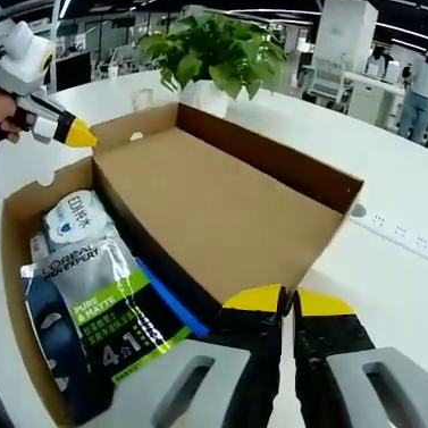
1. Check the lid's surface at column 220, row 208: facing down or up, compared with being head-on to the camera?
Up
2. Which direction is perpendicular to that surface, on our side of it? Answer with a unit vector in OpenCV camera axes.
(-0.06, -0.73, -0.68)
